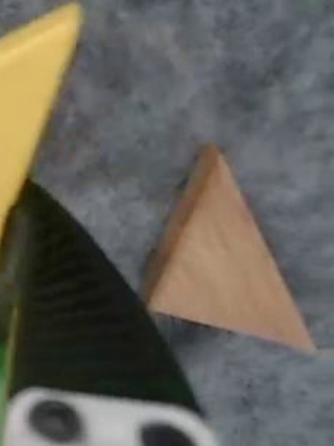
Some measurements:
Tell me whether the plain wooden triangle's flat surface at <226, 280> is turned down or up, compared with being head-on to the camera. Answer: down
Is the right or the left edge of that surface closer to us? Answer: the left edge
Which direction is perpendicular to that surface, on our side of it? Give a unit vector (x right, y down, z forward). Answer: (0.39, 0.54, -0.74)
